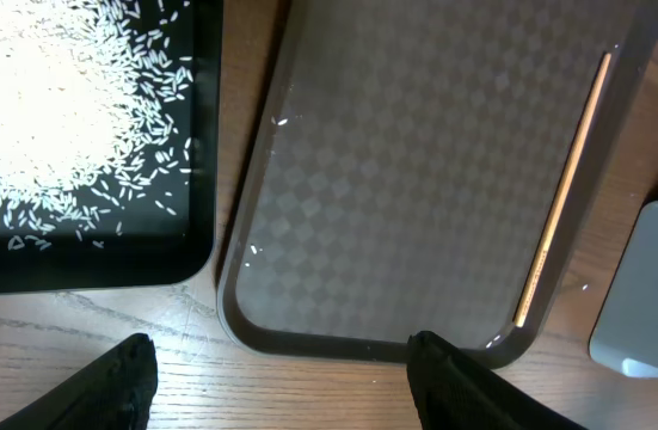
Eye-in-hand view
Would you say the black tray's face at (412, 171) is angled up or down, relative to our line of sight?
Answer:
Down.
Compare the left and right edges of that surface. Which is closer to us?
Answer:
The left edge.
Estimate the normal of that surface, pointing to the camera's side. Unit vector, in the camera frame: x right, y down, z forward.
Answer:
[0.41, 0.22, -0.88]
